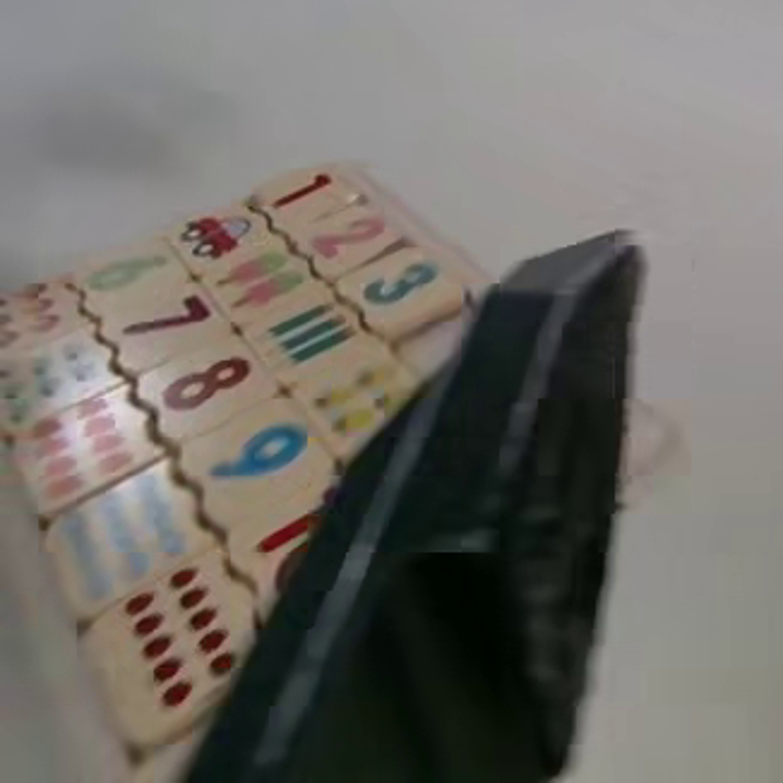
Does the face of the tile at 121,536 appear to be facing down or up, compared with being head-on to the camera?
Up.
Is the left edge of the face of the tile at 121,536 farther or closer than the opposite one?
Farther.
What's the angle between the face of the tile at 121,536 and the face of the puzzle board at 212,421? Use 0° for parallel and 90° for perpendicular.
1°.
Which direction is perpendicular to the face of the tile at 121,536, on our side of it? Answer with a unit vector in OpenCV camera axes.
x=-0.29, y=-0.70, z=-0.65
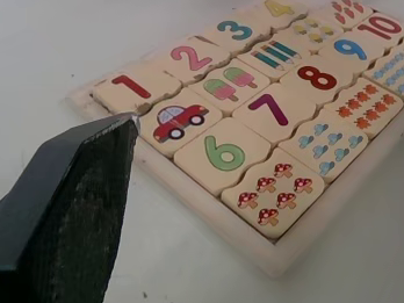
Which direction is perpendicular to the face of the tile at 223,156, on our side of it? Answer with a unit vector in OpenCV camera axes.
x=0.03, y=-0.66, z=-0.75
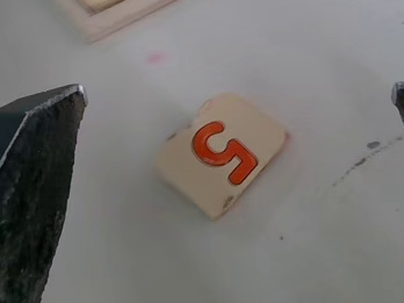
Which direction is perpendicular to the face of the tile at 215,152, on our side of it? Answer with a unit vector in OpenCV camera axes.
x=0.01, y=-0.45, z=-0.89
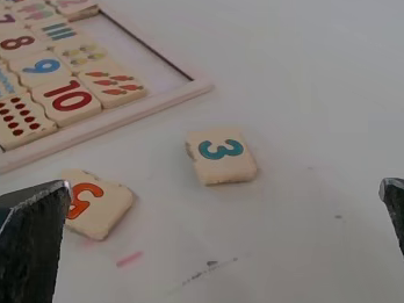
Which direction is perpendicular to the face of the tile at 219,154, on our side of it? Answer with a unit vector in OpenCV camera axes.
x=0.03, y=-0.77, z=-0.63
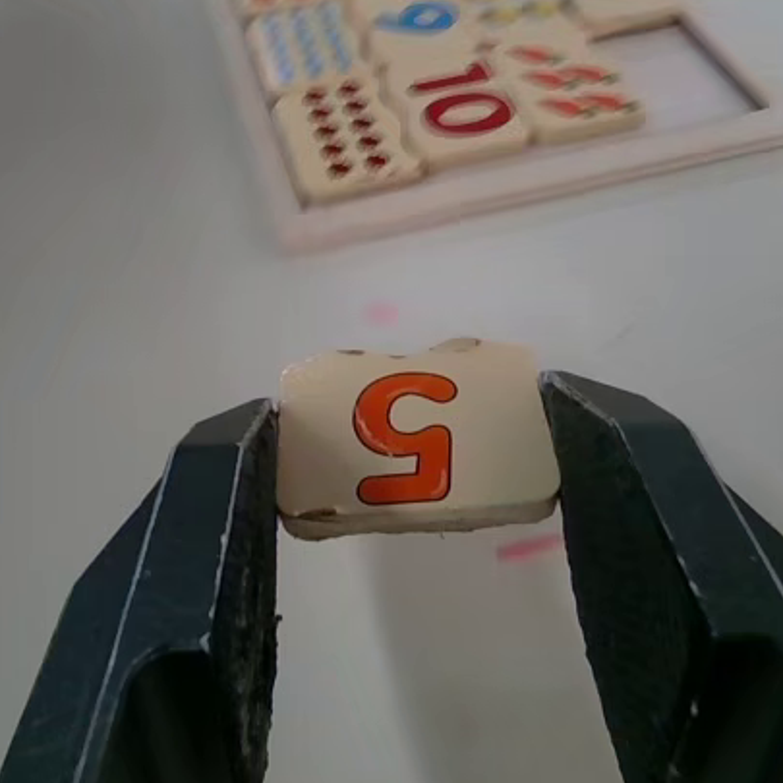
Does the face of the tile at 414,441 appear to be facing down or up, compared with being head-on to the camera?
Up.
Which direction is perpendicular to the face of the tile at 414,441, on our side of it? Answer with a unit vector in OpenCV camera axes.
x=-0.04, y=-0.47, z=-0.88
